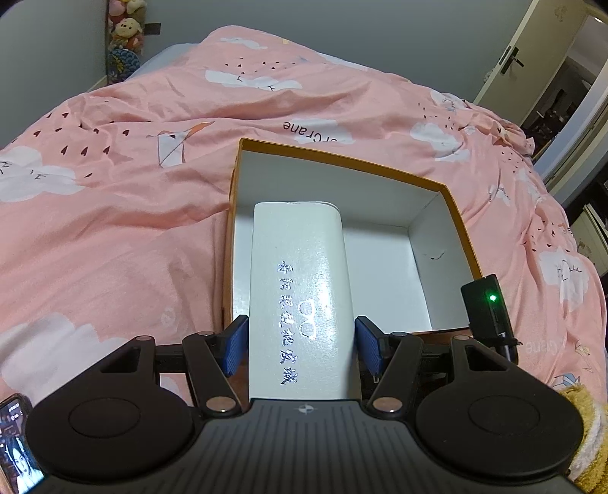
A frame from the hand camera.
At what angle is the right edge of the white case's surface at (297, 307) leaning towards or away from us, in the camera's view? 2 degrees away from us
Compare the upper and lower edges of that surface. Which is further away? the upper edge
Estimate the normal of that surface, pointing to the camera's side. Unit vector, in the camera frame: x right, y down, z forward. [0.06, -0.56, -0.82]
